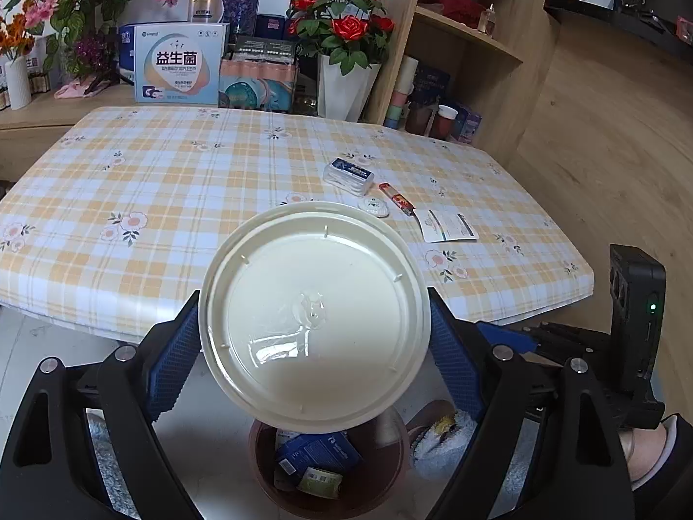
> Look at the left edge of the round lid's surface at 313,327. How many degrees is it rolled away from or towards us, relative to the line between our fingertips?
2° away.
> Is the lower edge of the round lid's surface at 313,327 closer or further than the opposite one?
Closer.
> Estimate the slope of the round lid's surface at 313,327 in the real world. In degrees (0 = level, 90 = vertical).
23°.
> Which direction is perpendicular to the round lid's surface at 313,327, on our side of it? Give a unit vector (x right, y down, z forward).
[0.09, -0.38, -0.92]
